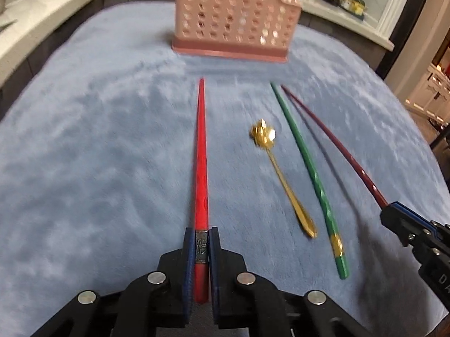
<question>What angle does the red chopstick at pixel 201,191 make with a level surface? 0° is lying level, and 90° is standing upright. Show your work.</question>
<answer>Ends: upper 201,78; lower 202,303
Axis, lower to upper (right, down, forward): [-0.08, -0.67, 0.74]
Up: [0.18, -0.55, -0.81]
Result: 14 degrees.</answer>
